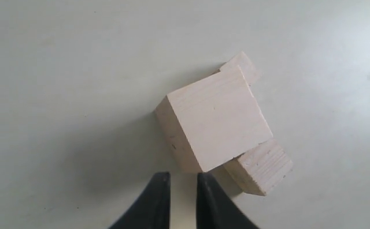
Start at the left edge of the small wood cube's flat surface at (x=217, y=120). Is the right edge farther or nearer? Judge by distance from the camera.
farther
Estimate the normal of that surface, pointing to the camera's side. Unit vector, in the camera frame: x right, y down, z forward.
x=0.23, y=-0.18, z=-0.96
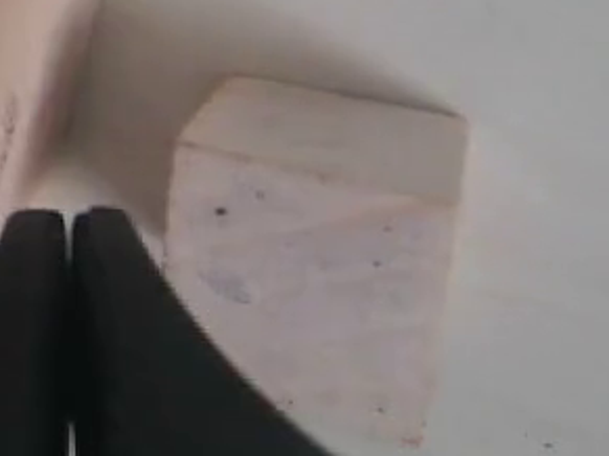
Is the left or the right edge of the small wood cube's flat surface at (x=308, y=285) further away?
the left edge
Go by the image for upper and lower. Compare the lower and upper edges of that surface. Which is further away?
the lower edge
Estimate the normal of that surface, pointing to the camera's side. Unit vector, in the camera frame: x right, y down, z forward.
x=-0.15, y=0.36, z=-0.92
